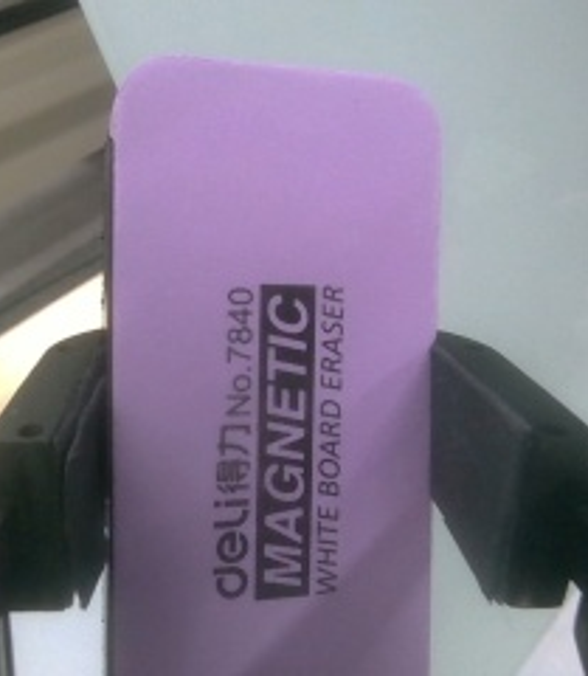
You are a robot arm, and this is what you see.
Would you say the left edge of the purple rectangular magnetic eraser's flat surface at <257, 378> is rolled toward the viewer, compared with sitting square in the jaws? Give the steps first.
Normal (right, down, forward): x=0.31, y=-0.07, z=-0.95
Line between the fingertips: x=0.99, y=0.00, z=0.14
Result: Yes.
